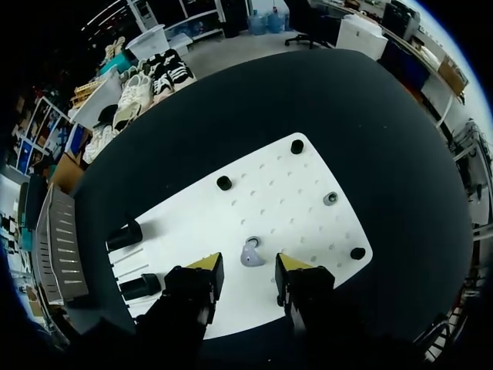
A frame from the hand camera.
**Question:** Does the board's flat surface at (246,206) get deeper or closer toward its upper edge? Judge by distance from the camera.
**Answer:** deeper

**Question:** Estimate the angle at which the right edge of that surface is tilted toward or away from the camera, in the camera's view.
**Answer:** toward the camera by 8 deg

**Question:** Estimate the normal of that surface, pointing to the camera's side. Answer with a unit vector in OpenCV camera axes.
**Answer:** [-0.13, -0.30, -0.95]

